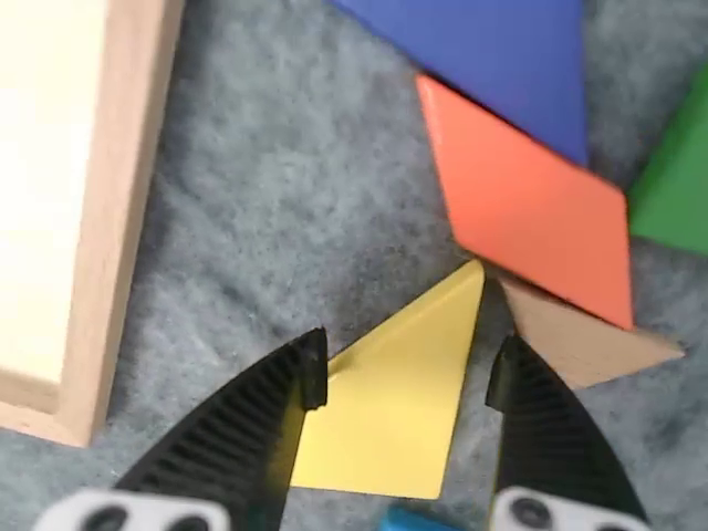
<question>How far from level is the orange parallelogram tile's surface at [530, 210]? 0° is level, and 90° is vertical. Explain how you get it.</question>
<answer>Normal (right, down, forward): (-0.02, 0.41, -0.91)
Up: (-0.04, 0.41, -0.91)
Result: 1 degree.</answer>
